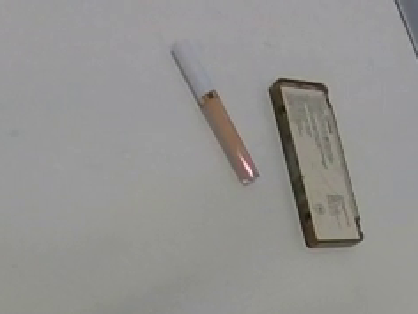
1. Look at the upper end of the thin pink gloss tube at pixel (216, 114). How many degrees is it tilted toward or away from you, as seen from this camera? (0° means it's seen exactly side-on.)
11° away
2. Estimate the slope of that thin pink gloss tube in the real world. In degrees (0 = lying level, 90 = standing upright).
0°
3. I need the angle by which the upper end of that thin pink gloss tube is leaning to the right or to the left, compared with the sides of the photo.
29° left
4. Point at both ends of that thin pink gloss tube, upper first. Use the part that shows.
(176, 43) and (252, 181)
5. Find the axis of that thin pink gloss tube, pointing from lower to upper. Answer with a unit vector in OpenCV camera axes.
x=-0.50, y=-0.85, z=0.15
